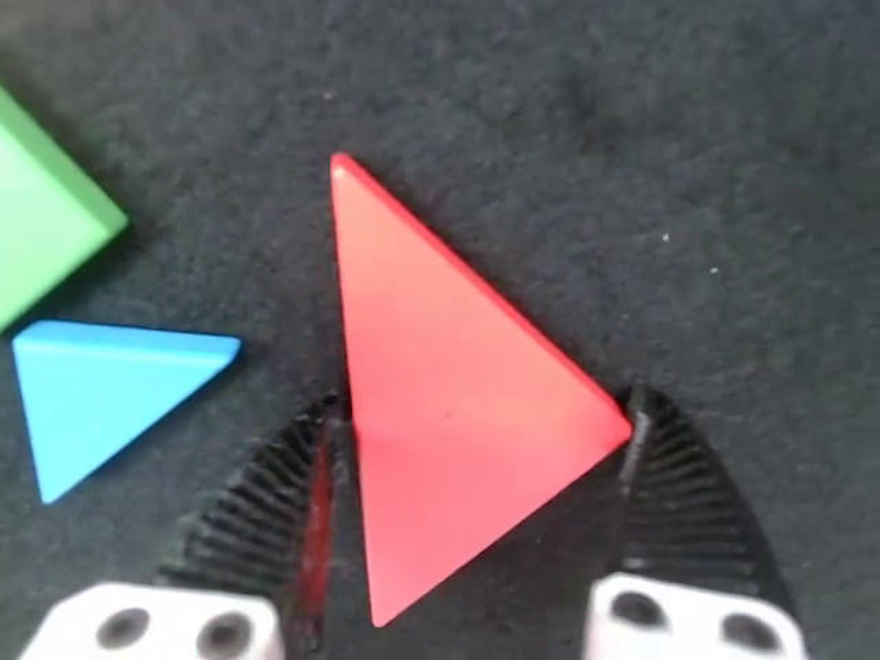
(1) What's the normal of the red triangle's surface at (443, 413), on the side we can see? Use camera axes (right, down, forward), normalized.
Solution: [0.00, 0.44, -0.90]
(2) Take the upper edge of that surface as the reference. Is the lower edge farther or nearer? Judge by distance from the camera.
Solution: farther
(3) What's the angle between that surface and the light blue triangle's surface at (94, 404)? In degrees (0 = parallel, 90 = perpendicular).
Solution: 3 degrees
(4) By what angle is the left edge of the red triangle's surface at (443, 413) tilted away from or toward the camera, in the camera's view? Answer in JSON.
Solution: {"direction": "toward", "degrees": 1}
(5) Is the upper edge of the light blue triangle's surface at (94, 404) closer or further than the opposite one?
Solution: closer
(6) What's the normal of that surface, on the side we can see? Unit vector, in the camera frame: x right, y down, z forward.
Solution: [0.06, 0.42, -0.91]
